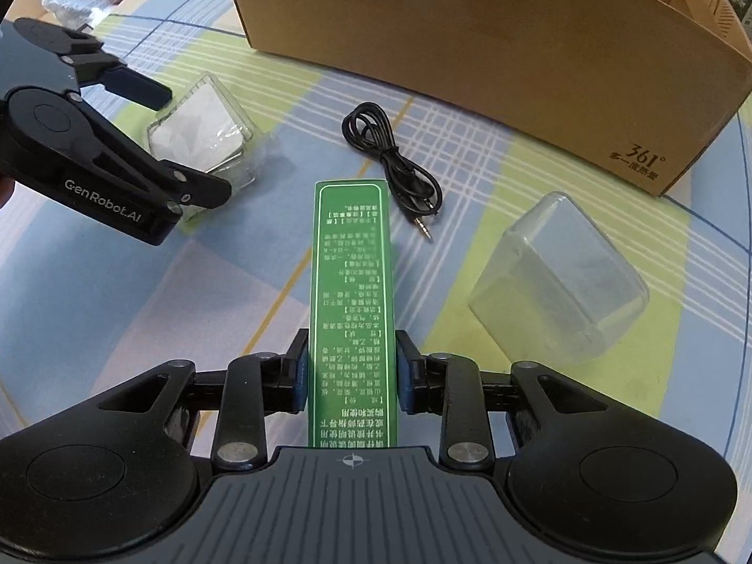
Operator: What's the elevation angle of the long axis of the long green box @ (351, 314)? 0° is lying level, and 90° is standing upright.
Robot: 2 degrees
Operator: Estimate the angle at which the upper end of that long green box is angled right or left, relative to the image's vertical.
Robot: left by 1 degree
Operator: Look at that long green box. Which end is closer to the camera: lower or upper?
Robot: lower
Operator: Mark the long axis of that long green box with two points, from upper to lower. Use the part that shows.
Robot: (348, 180) and (354, 448)
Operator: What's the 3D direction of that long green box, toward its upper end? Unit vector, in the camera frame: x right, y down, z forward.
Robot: x=-0.04, y=-0.93, z=0.36
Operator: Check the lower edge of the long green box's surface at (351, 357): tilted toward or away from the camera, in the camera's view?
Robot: toward
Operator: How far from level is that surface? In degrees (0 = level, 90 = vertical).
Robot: 2 degrees
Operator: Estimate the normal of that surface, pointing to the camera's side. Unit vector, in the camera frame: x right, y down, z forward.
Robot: x=0.02, y=-0.35, z=-0.94
